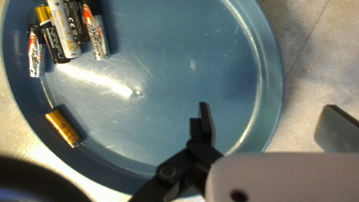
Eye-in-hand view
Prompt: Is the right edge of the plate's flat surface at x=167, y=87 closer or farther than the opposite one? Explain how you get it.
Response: Normal (right, down, forward): x=-0.15, y=0.44, z=-0.88
Result: closer

